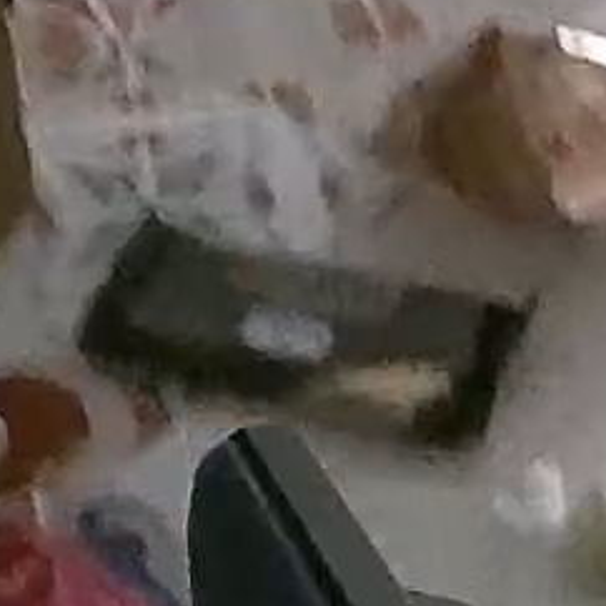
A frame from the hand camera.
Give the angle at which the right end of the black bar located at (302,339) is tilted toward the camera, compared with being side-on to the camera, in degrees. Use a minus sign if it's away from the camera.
19
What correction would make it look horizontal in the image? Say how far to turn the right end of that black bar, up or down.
turn it up by 14°
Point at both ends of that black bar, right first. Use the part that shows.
(513,389) and (90,286)
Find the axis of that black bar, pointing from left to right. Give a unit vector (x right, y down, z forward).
x=0.92, y=0.22, z=-0.32
